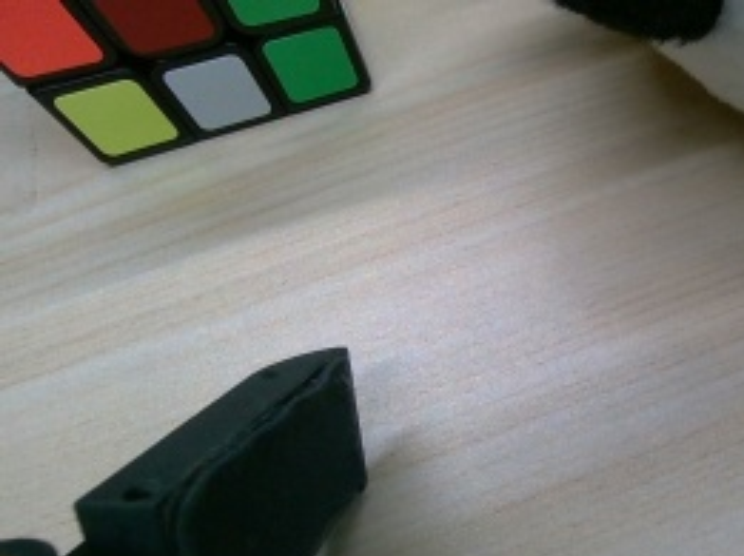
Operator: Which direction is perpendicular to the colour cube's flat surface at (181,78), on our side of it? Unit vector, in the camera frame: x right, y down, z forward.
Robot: (0.21, 0.77, -0.60)
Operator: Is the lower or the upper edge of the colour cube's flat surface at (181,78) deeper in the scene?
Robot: the lower edge
